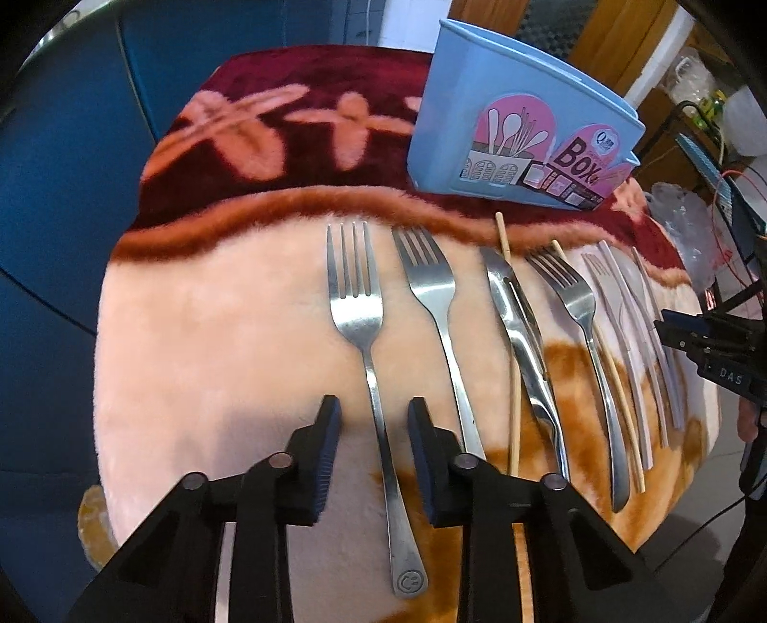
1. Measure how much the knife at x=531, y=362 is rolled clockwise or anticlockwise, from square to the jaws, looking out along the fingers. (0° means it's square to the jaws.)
anticlockwise by 19 deg
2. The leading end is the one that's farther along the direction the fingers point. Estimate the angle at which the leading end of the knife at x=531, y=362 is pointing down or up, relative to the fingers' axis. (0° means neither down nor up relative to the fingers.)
up by 56 deg
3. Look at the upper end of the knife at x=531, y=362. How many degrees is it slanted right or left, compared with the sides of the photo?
left by 20 deg
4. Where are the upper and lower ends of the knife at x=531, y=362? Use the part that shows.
x=481, y=247 and x=565, y=481
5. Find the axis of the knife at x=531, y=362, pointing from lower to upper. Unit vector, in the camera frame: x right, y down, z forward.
(-0.28, -0.89, 0.35)
